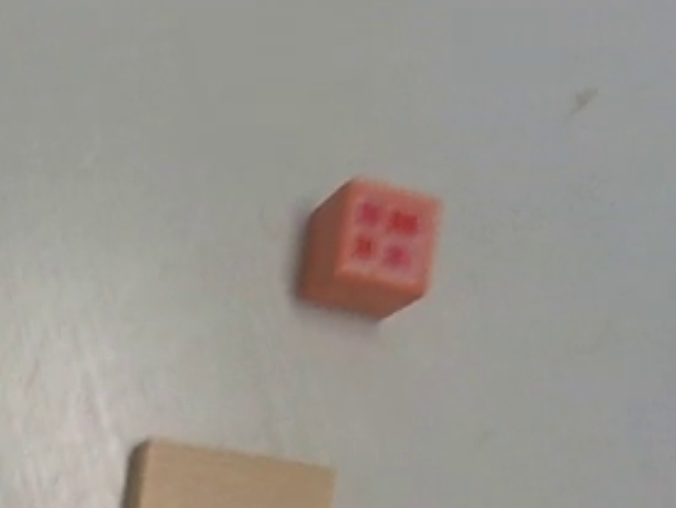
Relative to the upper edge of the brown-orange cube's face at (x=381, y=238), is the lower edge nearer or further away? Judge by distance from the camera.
Nearer
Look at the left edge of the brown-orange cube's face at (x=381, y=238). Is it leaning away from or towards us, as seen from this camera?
Towards us
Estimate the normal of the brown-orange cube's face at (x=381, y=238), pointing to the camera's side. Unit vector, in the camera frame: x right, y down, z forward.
(0.37, -0.30, -0.88)
